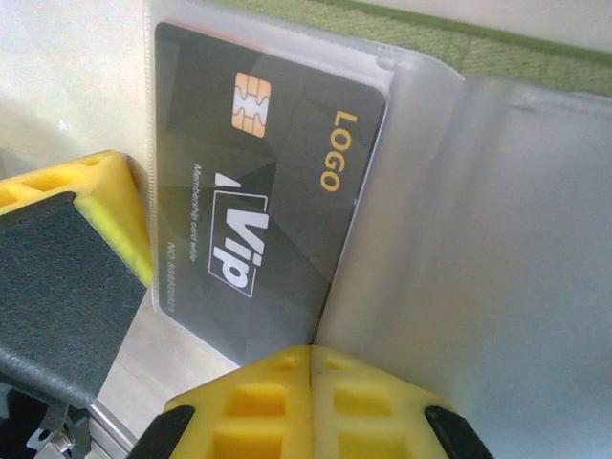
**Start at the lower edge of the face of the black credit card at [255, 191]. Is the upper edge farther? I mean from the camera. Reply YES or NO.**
NO

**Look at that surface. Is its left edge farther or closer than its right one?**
Farther.

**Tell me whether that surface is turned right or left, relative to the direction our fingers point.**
Left.

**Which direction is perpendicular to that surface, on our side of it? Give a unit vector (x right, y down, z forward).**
x=-0.48, y=0.38, z=-0.79

